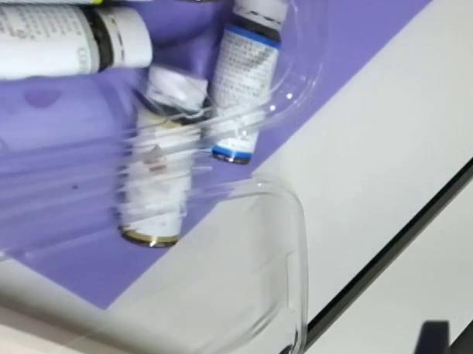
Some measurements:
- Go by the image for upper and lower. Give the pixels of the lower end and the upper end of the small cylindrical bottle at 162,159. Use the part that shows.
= 147,246 and 177,70
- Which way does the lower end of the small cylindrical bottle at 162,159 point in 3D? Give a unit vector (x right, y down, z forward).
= x=-0.22, y=0.94, z=0.25
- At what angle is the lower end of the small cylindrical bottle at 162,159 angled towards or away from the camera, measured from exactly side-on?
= away by 15 degrees
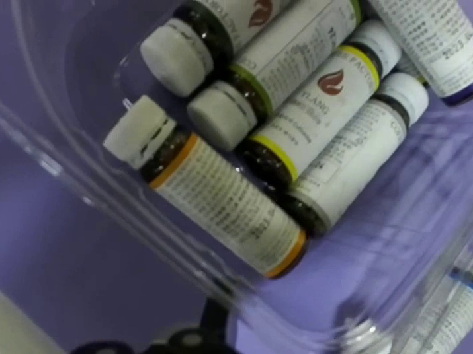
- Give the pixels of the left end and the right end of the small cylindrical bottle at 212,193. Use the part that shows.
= 121,118 and 296,264
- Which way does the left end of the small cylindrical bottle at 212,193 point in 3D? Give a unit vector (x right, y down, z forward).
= x=-0.72, y=-0.63, z=-0.30
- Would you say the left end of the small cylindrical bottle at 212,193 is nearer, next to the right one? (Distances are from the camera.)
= yes
